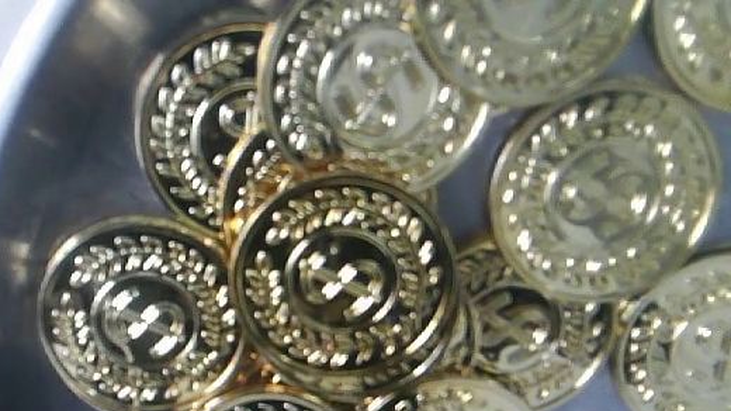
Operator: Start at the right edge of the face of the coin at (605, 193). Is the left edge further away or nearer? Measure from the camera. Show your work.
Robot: Normal (right, down, forward): (0.08, 0.20, -0.98)
Result: Nearer
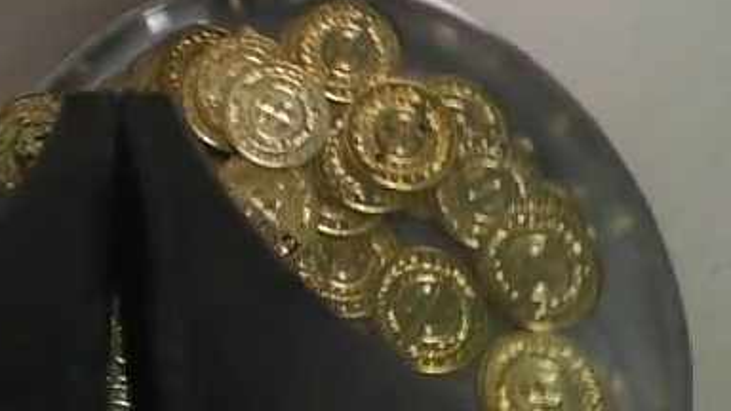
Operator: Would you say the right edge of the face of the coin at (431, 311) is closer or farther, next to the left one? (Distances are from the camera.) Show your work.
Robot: Normal (right, down, forward): (0.15, -0.15, -0.98)
Result: Farther
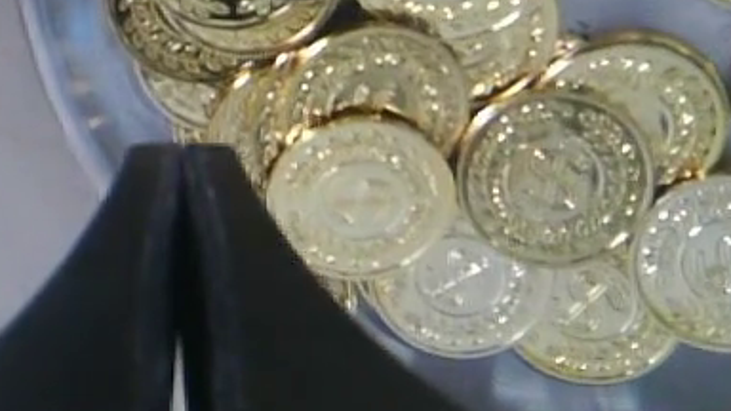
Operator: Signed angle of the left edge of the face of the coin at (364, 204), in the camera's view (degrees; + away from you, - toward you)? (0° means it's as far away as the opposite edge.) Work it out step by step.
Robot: Normal (right, down, forward): (0.11, 0.46, -0.88)
Result: -7
